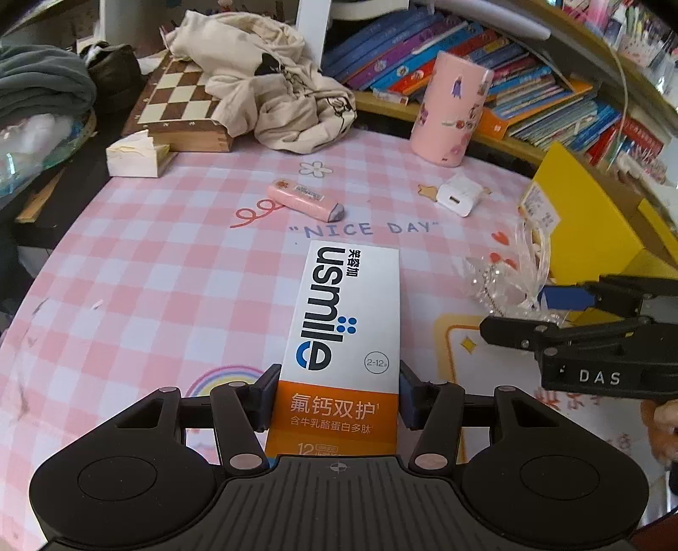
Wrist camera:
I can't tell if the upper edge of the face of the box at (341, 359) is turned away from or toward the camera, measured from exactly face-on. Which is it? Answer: Away
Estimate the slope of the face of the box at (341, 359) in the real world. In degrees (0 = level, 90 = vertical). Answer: 7 degrees
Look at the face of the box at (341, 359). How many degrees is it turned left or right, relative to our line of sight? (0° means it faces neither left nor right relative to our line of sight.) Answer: 3 degrees right
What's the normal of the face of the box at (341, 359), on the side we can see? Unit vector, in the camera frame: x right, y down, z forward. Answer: x=0.04, y=-0.64, z=-0.77
